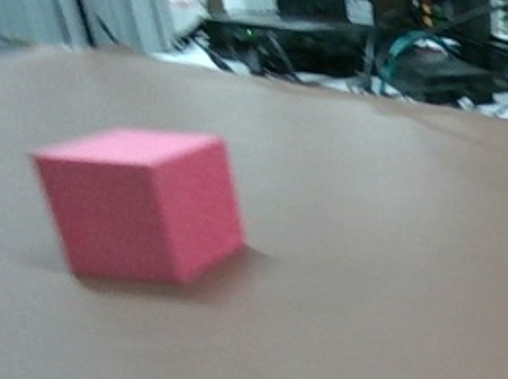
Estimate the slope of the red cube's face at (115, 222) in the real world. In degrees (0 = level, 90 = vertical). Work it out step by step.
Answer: Normal (right, down, forward): x=-0.50, y=0.30, z=-0.81
Up: x=-0.14, y=-0.95, z=-0.26
Result: 90°
